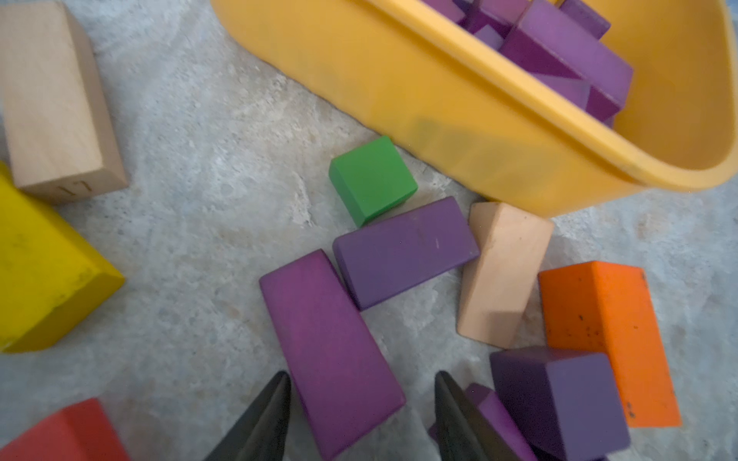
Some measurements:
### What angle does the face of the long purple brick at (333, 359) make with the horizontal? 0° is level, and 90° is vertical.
17 deg.

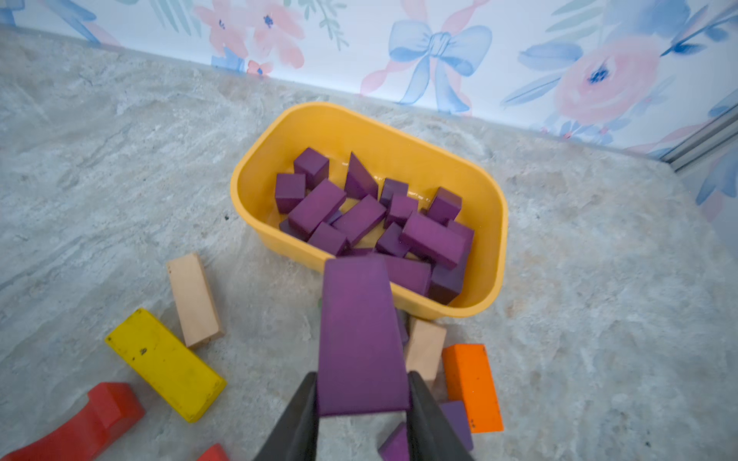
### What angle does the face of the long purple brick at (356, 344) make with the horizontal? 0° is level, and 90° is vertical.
13 deg.

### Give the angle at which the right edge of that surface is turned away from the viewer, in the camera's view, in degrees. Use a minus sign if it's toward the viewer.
0

